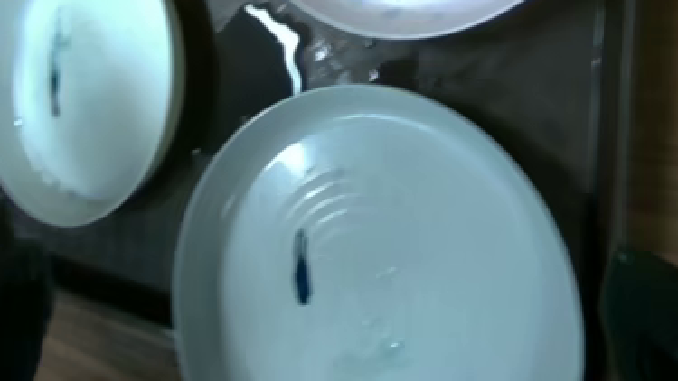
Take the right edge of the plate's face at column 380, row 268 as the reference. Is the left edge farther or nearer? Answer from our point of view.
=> Farther
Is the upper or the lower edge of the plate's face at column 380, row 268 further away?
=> Lower
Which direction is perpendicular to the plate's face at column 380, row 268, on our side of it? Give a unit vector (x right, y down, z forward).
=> (-0.45, 0.12, -0.88)
